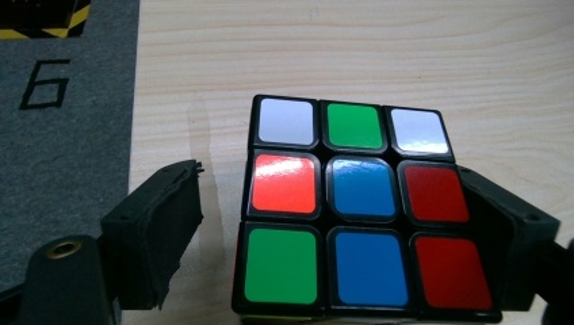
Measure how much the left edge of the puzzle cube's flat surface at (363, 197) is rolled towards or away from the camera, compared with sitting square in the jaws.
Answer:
towards by 5°
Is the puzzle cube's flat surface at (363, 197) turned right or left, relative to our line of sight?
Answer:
right
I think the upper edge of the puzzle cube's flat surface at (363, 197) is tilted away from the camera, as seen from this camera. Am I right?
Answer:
yep
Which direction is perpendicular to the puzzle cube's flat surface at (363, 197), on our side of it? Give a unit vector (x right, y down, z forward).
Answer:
(0.08, -0.47, -0.88)
